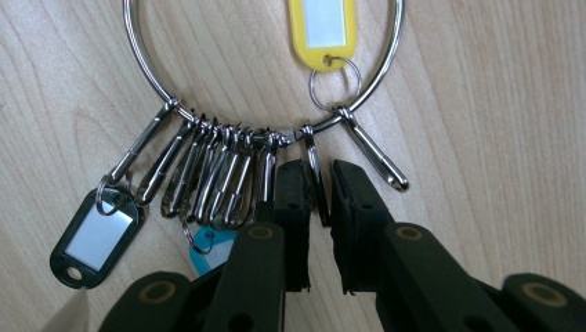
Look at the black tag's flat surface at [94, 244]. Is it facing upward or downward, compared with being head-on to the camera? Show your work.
Normal (right, down, forward): x=0.04, y=0.25, z=-0.97
Result: Downward.

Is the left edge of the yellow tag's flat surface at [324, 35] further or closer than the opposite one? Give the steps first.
Normal (right, down, forward): x=0.09, y=0.19, z=-0.98
Result: Closer.

